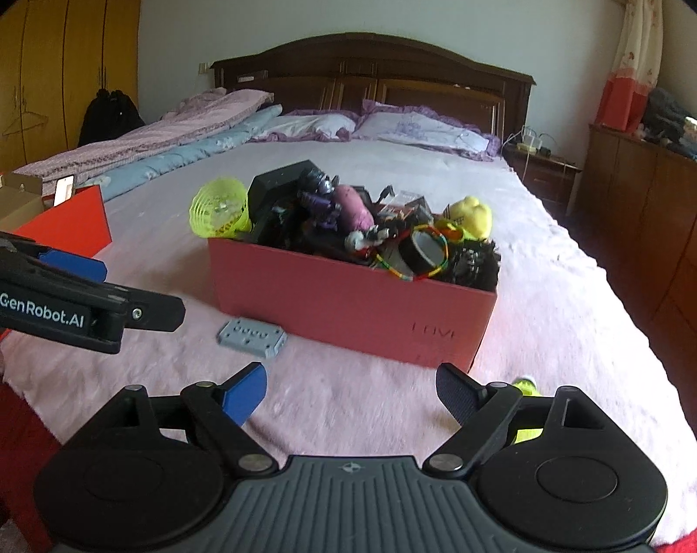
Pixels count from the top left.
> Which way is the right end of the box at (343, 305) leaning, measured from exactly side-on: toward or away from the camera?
toward the camera
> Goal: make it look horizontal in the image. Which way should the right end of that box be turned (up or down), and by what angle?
turn it up by 15°
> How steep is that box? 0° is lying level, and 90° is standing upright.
2°
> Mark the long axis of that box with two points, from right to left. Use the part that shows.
(486, 341) and (201, 267)
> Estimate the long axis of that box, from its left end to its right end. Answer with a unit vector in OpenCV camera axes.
x=0.95, y=0.23, z=-0.22
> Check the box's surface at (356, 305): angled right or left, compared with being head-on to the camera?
left
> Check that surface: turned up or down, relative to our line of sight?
down
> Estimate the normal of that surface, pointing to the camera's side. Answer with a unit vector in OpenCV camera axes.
x=-0.30, y=0.47, z=-0.83
